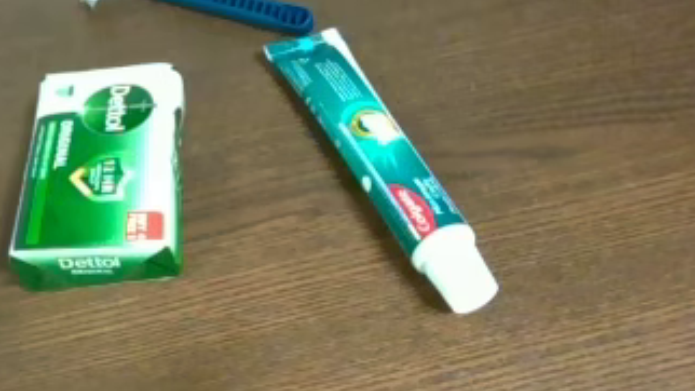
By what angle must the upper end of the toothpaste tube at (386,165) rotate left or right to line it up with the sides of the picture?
Turn it right by 34°

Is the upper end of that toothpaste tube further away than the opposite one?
Yes

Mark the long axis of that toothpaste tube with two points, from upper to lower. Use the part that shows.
(291,27) and (482,305)

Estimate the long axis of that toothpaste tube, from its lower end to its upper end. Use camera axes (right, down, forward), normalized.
x=-0.42, y=-0.69, z=0.59

